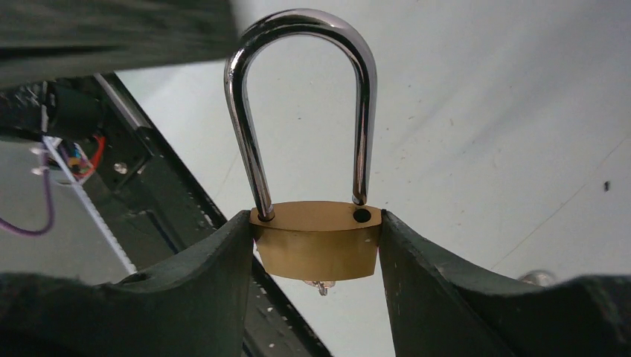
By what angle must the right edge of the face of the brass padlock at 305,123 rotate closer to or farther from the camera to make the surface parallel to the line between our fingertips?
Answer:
Turn it 15 deg farther from the camera
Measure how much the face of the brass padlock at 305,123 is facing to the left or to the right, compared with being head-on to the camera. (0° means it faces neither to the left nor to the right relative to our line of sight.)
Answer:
18 deg left
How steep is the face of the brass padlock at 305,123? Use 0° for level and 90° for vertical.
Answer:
1 deg
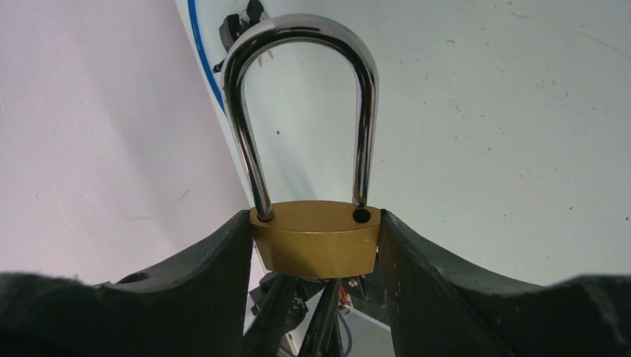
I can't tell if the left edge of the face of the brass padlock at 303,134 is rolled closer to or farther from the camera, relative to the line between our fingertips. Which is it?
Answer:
Farther
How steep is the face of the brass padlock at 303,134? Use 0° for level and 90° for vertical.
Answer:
0 deg
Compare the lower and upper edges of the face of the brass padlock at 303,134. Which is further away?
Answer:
Lower
